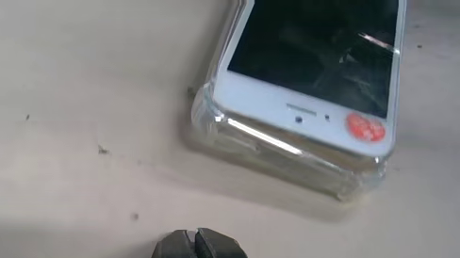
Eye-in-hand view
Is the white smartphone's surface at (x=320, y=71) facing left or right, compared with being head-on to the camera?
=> Right.
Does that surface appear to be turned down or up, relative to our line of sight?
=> Up.
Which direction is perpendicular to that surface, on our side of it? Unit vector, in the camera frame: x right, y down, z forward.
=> [0.23, -0.63, -0.74]
